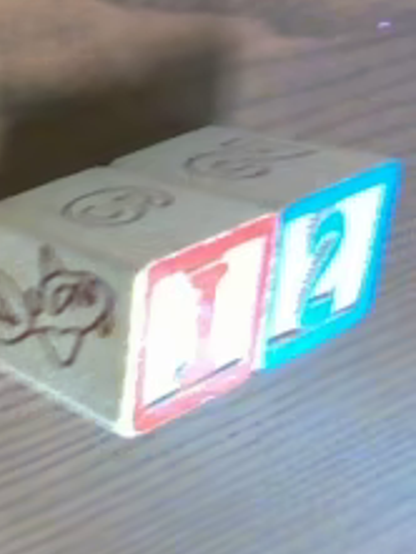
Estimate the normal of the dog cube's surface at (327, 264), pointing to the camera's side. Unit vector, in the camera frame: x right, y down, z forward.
[0.83, 0.32, -0.47]
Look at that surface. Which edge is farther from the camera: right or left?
Right
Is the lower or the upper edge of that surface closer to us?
Upper
